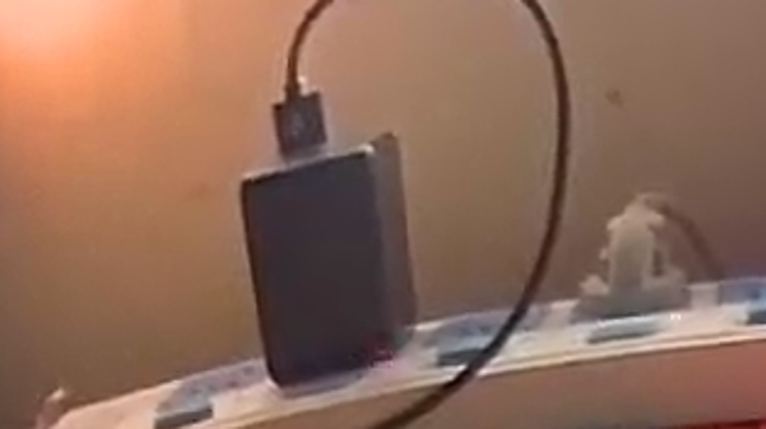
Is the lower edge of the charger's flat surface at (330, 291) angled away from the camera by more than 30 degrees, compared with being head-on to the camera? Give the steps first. Normal (right, down, forward): x=-0.11, y=0.19, z=-0.98
Result: no
